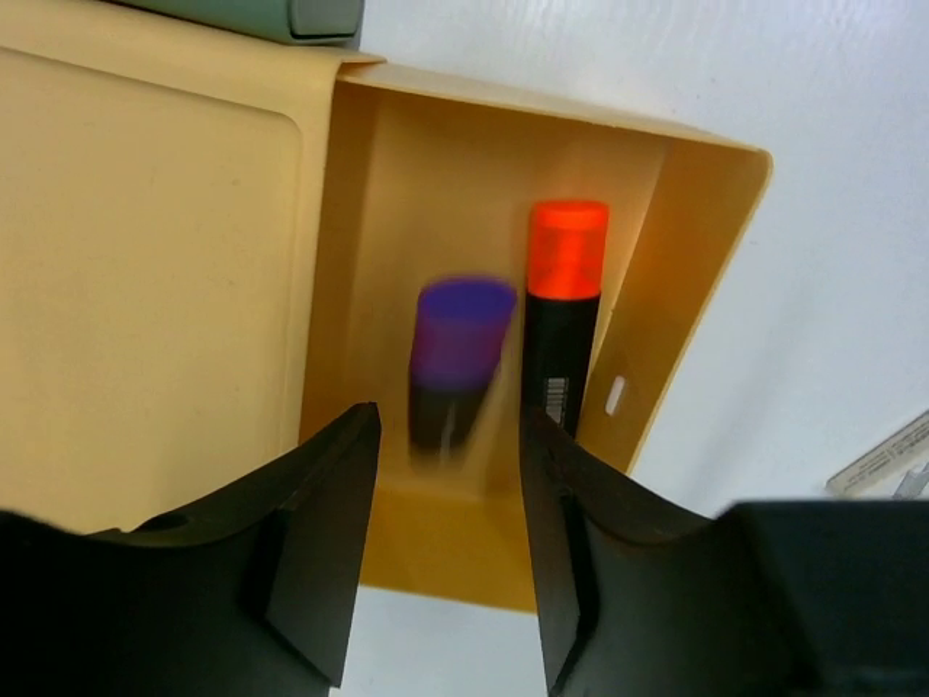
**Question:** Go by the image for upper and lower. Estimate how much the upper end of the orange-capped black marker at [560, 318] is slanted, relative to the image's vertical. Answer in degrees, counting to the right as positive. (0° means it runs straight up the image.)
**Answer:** 5

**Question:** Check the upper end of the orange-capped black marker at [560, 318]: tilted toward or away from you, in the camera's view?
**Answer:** Toward.

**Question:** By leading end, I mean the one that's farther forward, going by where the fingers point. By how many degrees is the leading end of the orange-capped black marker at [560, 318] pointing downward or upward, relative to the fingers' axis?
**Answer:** Up by 70 degrees.

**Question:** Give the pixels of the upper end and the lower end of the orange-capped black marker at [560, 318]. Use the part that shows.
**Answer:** [571, 199] and [550, 433]

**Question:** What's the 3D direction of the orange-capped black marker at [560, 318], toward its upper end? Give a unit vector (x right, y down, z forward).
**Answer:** (0.00, -0.87, -0.50)

